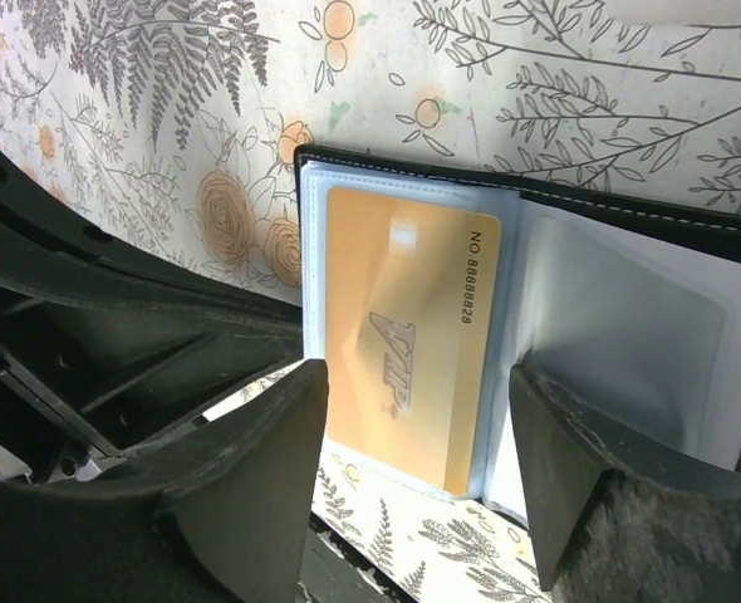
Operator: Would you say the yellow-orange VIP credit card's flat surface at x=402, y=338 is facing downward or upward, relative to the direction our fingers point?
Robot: up
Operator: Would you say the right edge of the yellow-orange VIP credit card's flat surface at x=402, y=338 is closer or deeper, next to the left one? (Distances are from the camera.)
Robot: closer
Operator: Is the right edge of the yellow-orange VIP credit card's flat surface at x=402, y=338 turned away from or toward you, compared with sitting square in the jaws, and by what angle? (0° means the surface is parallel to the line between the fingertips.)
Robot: toward by 30 deg
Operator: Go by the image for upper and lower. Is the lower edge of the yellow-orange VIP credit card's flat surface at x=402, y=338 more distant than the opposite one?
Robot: yes
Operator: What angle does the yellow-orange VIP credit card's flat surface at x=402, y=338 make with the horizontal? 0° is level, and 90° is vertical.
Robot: 7 deg
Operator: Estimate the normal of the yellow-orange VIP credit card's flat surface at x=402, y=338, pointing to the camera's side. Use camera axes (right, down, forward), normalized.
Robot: x=-0.58, y=0.27, z=-0.77
